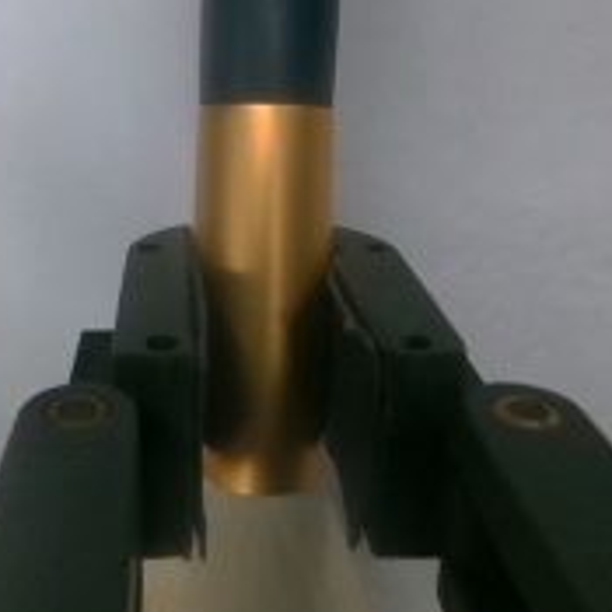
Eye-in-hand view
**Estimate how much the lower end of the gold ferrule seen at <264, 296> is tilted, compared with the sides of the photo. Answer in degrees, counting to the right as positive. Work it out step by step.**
Ends: lower <263, 495>; upper <266, 103>
Result: 0

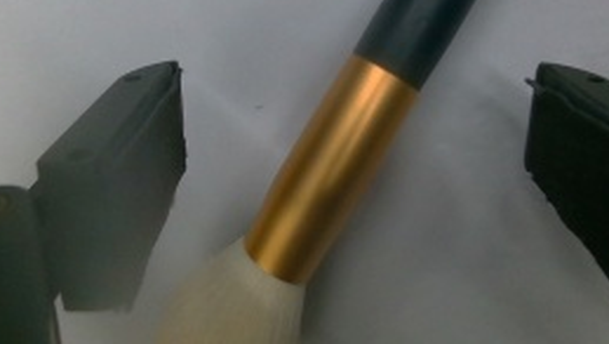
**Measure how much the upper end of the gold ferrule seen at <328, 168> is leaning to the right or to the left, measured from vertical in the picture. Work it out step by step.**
Ends: upper <385, 69>; lower <268, 272>
Result: 30° right

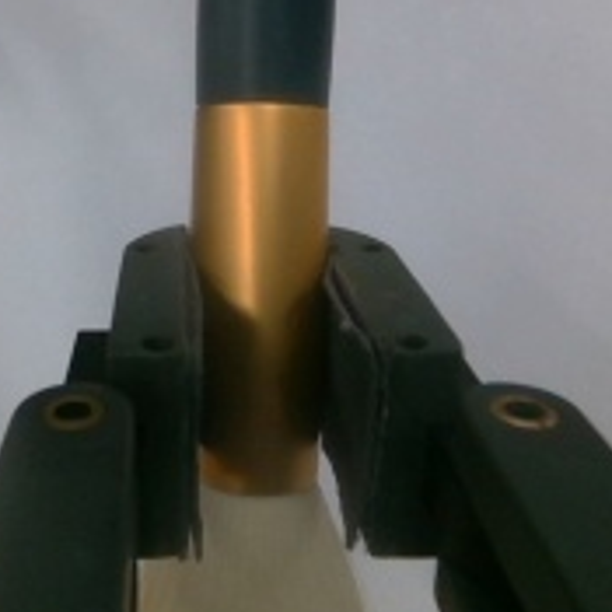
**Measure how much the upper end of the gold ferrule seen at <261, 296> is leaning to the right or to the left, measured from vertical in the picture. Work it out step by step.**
Ends: upper <258, 103>; lower <263, 495>
Result: 1° left

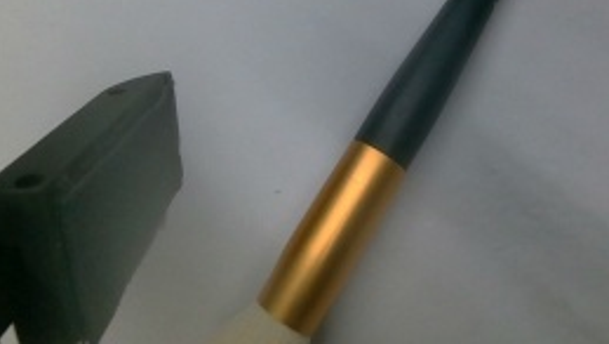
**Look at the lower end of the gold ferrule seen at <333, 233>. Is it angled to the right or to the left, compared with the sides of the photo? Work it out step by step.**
Ends: lower <283, 323>; upper <379, 152>
Result: left

